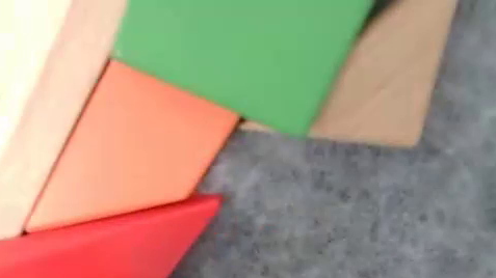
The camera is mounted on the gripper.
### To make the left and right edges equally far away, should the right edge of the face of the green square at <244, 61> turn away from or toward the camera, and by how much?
Turn it 5° toward the camera

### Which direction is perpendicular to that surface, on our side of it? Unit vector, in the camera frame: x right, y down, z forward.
[0.09, 0.18, -0.98]

